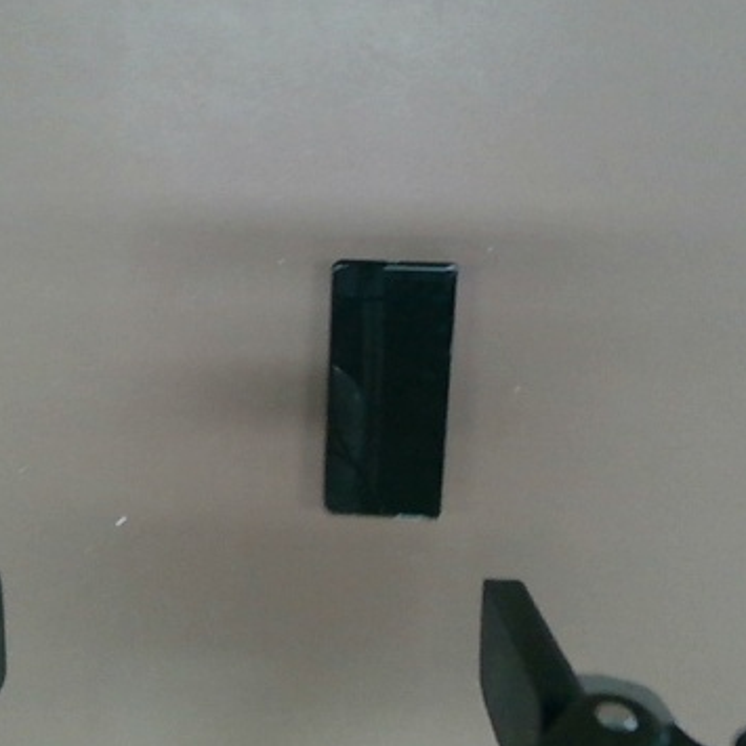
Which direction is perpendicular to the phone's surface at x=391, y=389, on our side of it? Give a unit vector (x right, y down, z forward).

x=0.02, y=0.29, z=-0.96

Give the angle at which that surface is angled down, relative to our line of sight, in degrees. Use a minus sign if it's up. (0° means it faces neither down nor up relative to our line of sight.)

18

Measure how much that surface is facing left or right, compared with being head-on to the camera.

Right by 3 degrees

